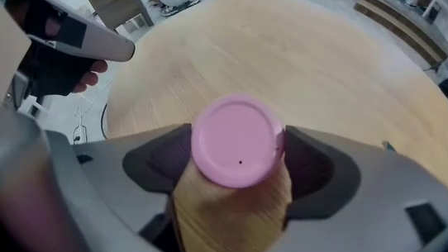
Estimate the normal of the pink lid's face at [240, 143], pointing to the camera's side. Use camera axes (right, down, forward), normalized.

(-0.17, -0.25, -0.95)

